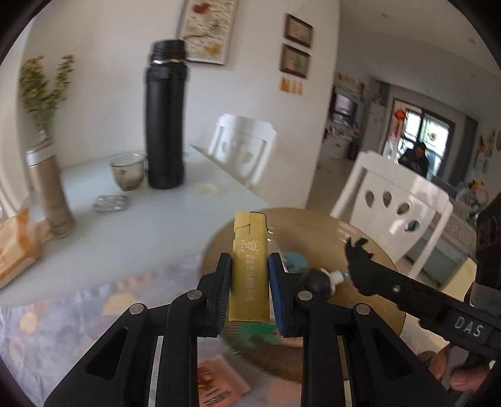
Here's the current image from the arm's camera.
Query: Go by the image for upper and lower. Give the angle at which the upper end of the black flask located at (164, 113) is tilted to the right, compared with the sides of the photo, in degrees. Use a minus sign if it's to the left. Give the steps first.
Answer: Ends: upper (170, 39); lower (168, 188)
Result: 1
